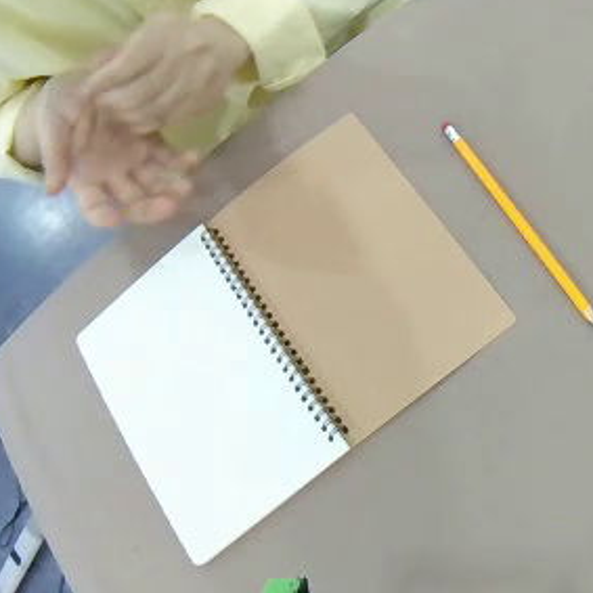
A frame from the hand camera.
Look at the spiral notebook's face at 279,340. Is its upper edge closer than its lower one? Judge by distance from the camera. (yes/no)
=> no
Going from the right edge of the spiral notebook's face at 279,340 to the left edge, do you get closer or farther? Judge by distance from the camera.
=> farther
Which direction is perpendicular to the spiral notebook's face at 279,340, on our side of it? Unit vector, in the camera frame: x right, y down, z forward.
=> [-0.38, -0.26, -0.89]
